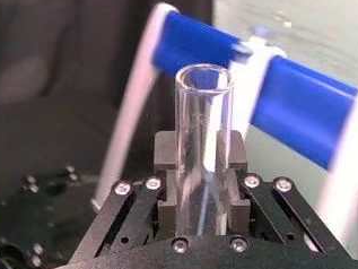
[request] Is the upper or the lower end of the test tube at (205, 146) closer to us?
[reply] upper
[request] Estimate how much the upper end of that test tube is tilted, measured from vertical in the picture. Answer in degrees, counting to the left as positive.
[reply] -3
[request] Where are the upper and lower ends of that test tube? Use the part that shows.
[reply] (209, 64) and (200, 236)
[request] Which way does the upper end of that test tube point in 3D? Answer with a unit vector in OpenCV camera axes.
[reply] (0.04, -0.90, -0.44)
